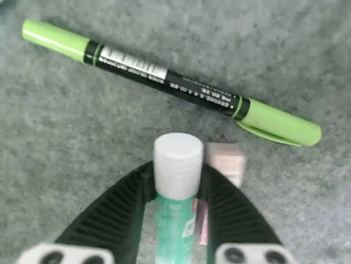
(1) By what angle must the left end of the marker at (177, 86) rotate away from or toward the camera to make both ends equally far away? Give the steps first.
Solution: Ends: left (22, 26); right (319, 141)
Axis, right to left (right, down, forward): (-0.93, -0.33, -0.14)
Result: Turn it 7 degrees away from the camera
